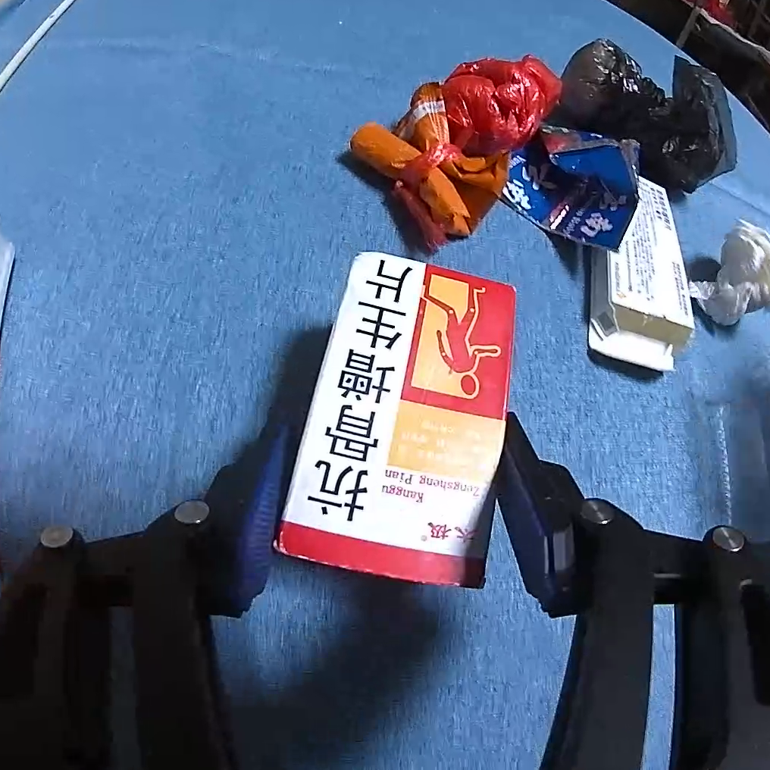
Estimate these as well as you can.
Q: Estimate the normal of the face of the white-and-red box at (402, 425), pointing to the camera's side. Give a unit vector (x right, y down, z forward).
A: (0.12, -0.36, -0.92)
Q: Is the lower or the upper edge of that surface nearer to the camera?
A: The lower edge
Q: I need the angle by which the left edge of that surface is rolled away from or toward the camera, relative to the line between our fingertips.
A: 7 deg toward the camera
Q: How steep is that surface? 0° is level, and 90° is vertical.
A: 3 deg
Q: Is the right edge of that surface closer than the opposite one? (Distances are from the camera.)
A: No
